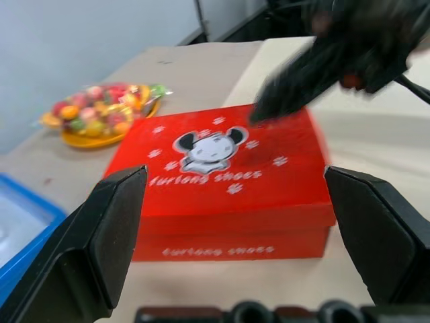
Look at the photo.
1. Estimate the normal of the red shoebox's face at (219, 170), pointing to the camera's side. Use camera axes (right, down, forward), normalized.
[-0.22, -0.74, -0.64]
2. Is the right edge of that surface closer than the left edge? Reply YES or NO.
YES
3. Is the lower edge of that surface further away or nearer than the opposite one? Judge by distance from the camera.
Nearer.
